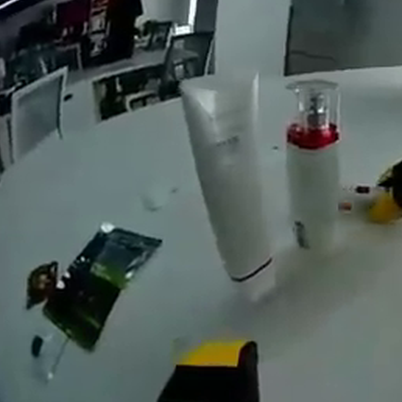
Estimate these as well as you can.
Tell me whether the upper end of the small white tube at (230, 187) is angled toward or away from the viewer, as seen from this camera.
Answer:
Toward the viewer
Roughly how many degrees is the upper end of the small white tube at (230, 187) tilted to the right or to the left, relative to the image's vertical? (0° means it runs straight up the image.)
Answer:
To the left by 12°
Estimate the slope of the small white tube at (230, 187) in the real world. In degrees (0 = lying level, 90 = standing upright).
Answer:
87°
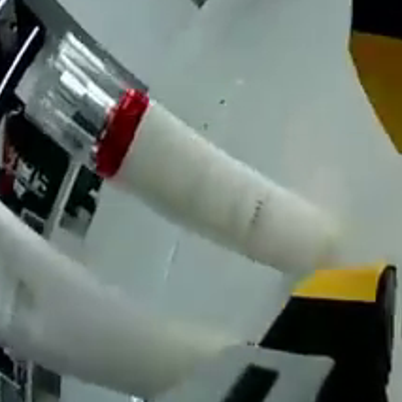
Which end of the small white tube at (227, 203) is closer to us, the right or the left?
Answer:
The left end
